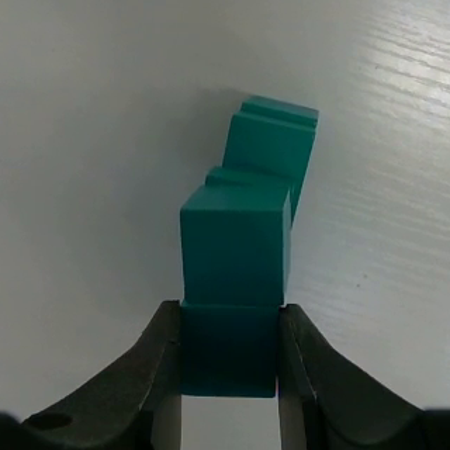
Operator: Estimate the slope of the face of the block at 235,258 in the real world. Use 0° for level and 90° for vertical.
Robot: 7°.
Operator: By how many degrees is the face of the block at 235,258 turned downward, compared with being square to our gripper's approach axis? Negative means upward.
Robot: -35
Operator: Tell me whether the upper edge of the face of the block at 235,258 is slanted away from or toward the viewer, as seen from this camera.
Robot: Toward the viewer.
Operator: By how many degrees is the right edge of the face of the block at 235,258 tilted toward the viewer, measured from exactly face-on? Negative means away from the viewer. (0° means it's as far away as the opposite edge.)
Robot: 4
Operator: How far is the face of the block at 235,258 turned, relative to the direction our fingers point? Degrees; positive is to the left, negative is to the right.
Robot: 4
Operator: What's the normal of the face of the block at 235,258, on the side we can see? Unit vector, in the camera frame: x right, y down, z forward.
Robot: x=-0.08, y=0.24, z=-0.97
